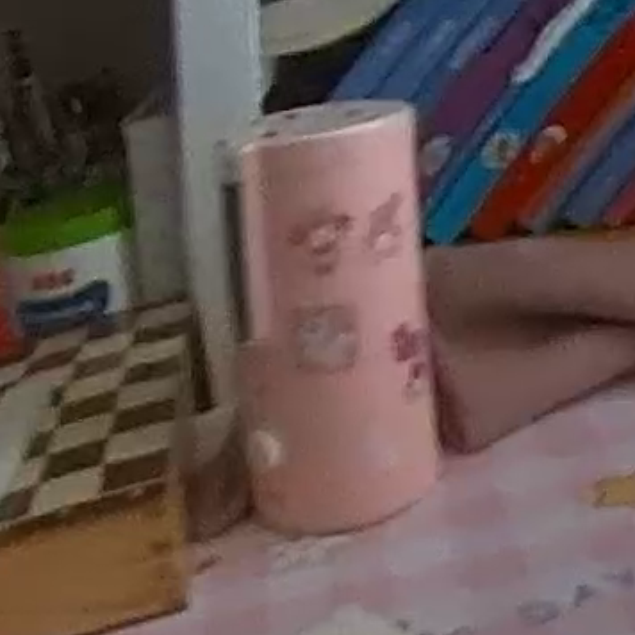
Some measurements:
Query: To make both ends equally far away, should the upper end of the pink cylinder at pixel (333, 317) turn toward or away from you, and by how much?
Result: Turn it 15° away from me.
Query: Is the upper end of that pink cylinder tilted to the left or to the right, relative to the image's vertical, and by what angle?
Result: 0°.
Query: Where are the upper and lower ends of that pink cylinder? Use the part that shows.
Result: (342, 103) and (338, 532)
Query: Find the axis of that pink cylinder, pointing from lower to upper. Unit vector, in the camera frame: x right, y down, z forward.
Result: x=-0.04, y=-0.97, z=-0.26
